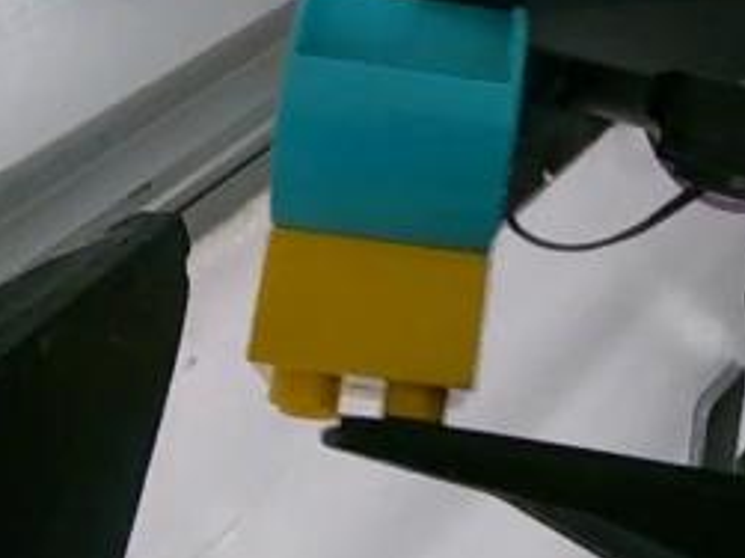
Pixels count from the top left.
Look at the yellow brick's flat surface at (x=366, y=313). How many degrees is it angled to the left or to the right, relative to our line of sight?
Left by 3°.
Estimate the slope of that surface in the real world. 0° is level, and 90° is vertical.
57°.
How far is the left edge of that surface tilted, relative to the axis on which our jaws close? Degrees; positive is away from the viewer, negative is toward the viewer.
-4
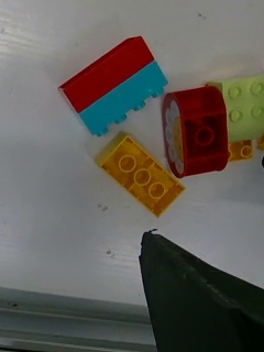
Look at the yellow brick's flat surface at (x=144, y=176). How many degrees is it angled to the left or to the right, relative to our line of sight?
Right by 18°.
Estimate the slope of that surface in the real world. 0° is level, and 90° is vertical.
6°.
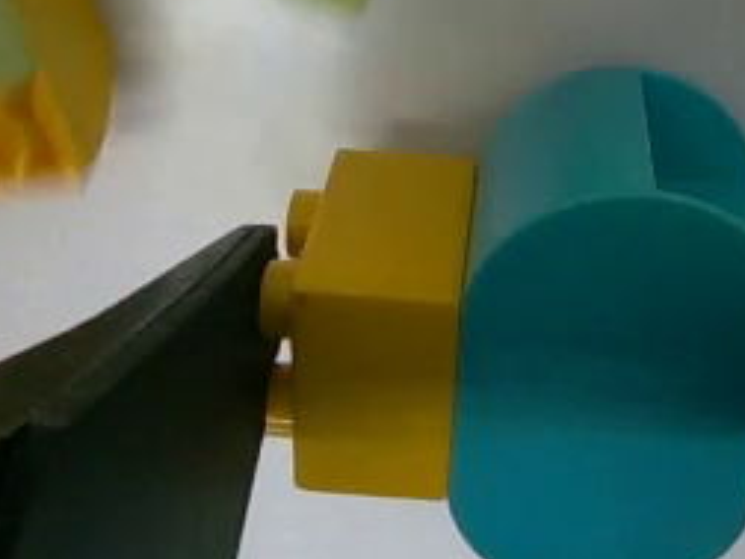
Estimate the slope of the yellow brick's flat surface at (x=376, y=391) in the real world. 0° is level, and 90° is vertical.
2°.
